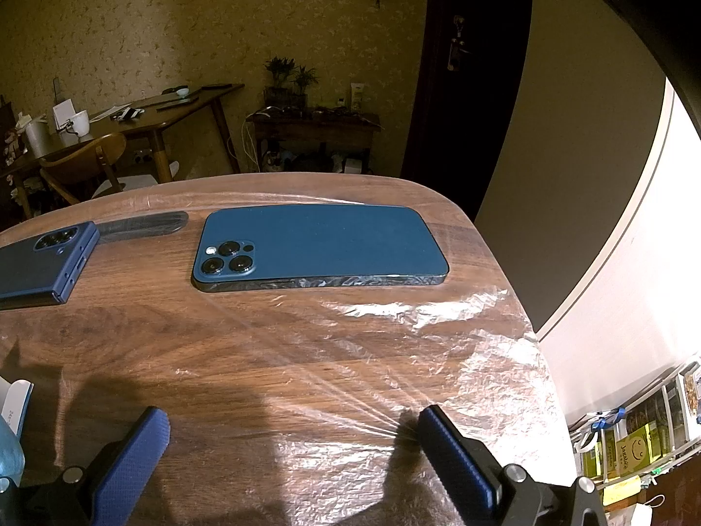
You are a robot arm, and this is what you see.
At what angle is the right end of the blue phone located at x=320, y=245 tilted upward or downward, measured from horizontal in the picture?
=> Downward by 1 deg.
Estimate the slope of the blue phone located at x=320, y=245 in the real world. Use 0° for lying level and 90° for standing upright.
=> 1 deg.
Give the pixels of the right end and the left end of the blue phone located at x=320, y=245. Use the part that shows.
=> x=449, y=252 and x=190, y=249
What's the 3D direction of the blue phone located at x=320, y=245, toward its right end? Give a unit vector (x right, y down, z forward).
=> (0.98, 0.02, 0.18)
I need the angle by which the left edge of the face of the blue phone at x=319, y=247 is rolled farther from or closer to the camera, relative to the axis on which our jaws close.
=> 0 deg.
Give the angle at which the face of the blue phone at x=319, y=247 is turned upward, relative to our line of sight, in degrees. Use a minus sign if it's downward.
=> 50
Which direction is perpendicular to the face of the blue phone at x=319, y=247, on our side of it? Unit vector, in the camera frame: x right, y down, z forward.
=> (0.14, -0.73, -0.67)
